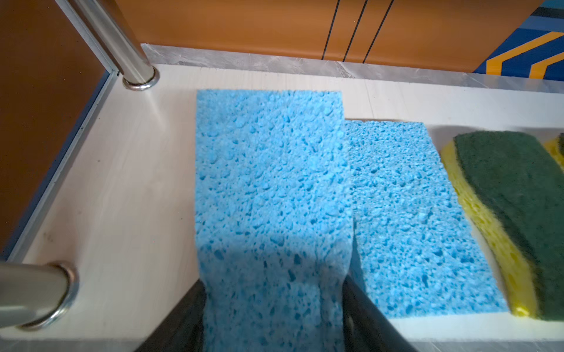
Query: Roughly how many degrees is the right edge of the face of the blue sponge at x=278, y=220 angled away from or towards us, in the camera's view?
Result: 2 degrees away
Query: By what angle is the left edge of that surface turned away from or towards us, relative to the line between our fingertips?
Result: 1 degree towards
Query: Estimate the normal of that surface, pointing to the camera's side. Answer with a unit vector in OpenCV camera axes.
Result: [0.05, -0.19, -0.98]
